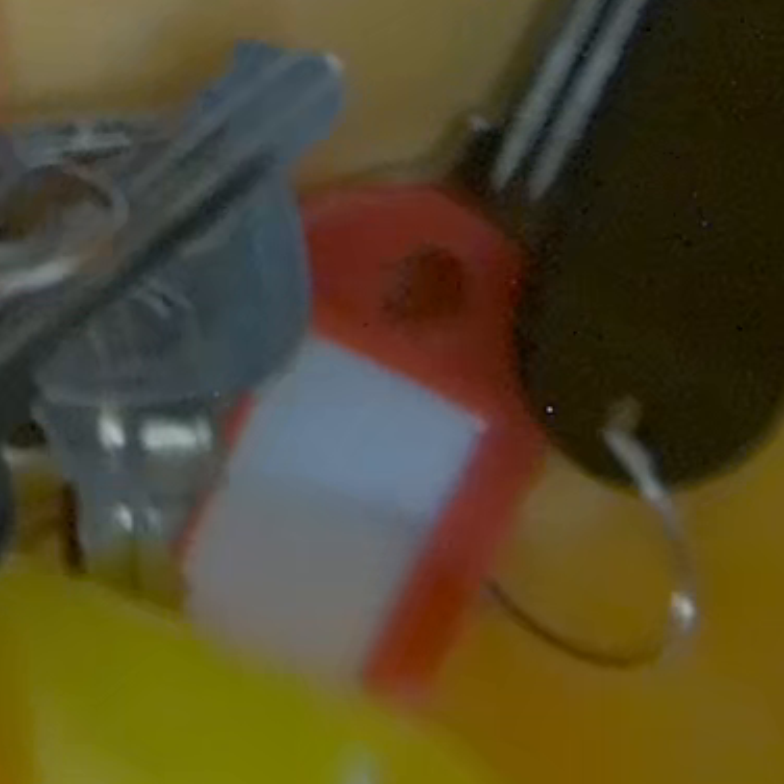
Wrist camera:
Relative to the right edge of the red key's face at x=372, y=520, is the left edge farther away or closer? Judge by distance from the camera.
Closer

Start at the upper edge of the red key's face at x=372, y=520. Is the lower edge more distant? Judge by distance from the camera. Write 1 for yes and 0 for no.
1

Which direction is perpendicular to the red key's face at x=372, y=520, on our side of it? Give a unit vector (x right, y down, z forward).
(0.38, 0.54, -0.75)

